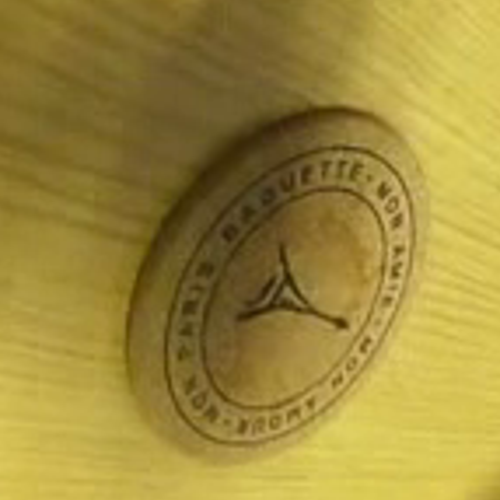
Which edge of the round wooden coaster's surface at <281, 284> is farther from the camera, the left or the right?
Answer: the right edge
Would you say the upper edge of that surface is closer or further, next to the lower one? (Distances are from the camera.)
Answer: closer
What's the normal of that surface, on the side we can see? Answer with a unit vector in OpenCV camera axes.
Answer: [0.65, 0.33, -0.69]
